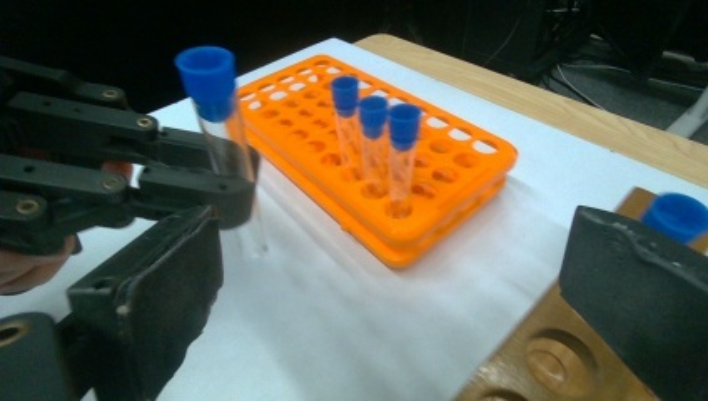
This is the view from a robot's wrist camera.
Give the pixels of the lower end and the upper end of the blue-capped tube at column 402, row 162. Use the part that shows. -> column 398, row 218 and column 405, row 104
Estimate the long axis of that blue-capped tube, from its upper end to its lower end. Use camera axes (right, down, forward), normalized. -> x=0.06, y=0.64, z=0.77
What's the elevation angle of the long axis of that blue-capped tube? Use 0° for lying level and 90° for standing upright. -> 85°
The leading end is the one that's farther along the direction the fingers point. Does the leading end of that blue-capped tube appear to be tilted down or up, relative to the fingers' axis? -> down
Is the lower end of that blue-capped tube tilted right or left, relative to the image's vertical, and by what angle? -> left by 3°
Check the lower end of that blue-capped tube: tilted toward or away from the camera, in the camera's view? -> away
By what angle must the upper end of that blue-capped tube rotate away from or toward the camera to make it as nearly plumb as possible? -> turn it away from the camera by 4°
